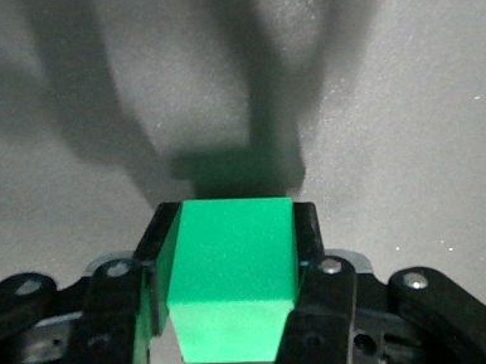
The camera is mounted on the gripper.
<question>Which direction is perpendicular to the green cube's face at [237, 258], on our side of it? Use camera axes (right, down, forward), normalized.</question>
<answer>(-0.03, -0.67, -0.74)</answer>
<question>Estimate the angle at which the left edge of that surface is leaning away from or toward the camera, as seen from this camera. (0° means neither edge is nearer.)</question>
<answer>3° away</answer>
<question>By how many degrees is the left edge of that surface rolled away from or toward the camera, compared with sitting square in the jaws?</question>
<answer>1° toward</answer>
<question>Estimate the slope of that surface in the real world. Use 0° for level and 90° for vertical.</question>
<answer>89°</answer>
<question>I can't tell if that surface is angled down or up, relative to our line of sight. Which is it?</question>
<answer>up</answer>
